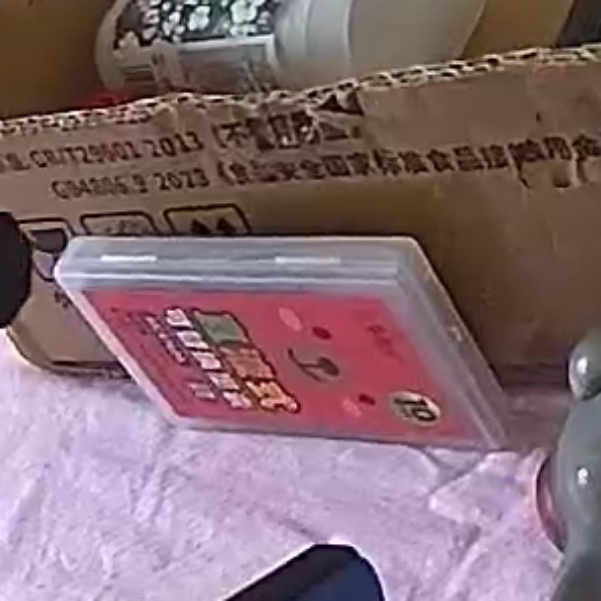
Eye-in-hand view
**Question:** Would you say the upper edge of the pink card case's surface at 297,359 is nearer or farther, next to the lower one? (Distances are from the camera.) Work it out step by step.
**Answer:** Normal (right, down, forward): (-0.39, 0.75, -0.54)
Result: Nearer

